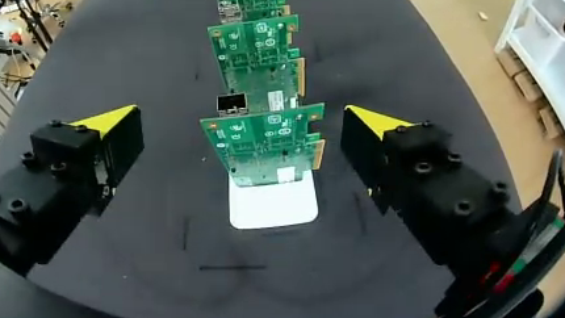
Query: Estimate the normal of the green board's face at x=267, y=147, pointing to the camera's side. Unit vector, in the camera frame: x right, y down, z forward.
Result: (0.13, 0.91, -0.40)
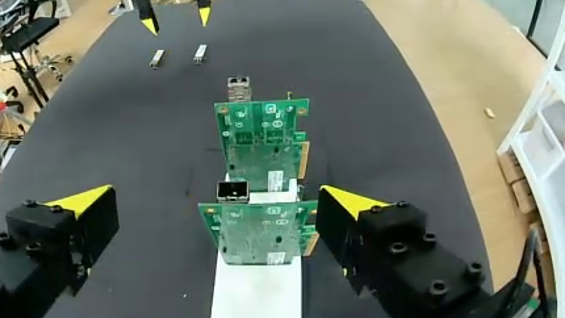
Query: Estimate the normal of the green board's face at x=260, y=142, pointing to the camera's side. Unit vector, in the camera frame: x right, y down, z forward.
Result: (0.07, 0.79, -0.61)
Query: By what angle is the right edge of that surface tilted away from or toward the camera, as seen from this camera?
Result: Away by 1 deg.
